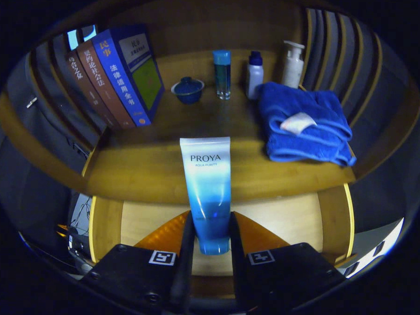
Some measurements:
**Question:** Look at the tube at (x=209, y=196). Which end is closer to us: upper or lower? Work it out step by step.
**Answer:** Ends: upper (x=204, y=137); lower (x=214, y=255)
Axis, lower to upper (right, down, forward): (-0.06, -0.98, -0.17)
Result: The upper end.

